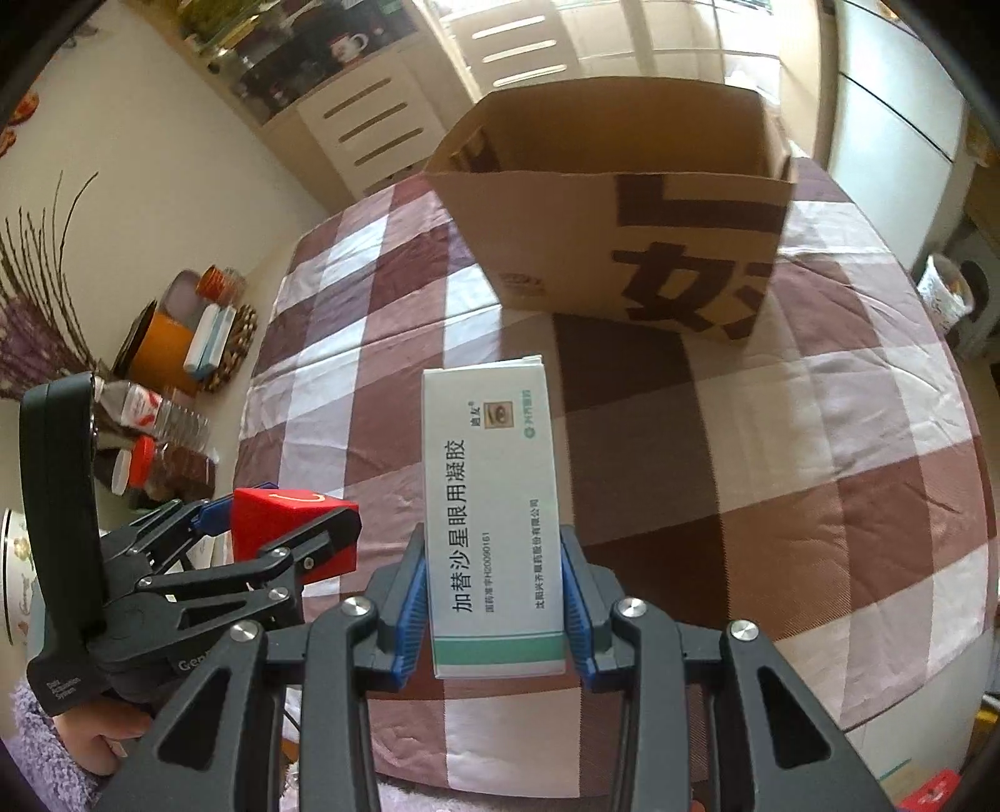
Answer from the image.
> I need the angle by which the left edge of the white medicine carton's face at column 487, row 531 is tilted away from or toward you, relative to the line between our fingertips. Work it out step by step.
Normal (right, down, forward): (-0.04, -0.30, -0.95)
Line between the fingertips: (1.00, 0.00, 0.02)
Result: away from me by 4°
